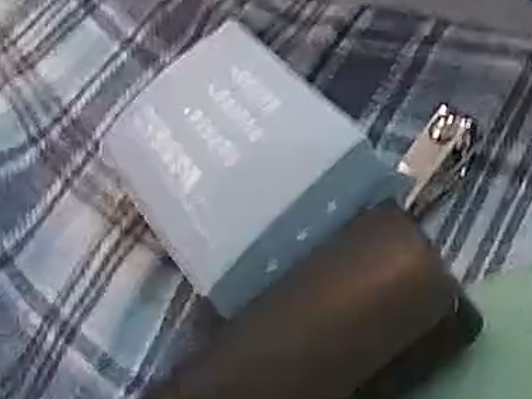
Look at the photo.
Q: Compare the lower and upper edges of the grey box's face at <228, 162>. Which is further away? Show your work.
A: Normal (right, down, forward): x=-0.44, y=-0.54, z=-0.72
Result: The upper edge
